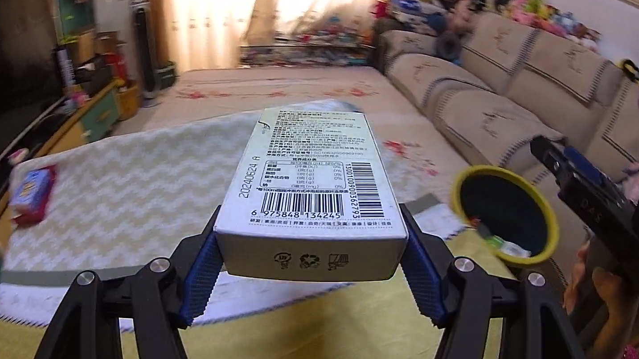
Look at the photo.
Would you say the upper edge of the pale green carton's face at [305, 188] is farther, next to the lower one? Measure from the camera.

Yes.

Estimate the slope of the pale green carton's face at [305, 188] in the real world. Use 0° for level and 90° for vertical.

3 degrees.

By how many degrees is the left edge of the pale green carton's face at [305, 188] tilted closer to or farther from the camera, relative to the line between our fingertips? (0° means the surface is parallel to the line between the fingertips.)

0 degrees.

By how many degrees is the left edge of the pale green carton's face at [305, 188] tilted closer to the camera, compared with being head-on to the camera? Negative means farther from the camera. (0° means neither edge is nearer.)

1

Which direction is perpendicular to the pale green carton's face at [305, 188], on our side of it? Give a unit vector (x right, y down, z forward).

x=0.04, y=-0.78, z=-0.62

